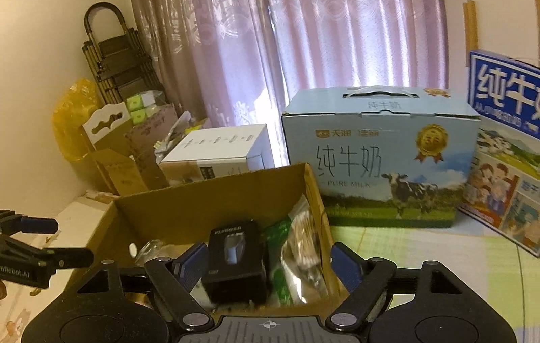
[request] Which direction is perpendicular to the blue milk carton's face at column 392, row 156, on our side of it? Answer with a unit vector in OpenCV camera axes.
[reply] x=-0.29, y=0.58, z=-0.76
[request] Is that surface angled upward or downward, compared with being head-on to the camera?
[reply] down
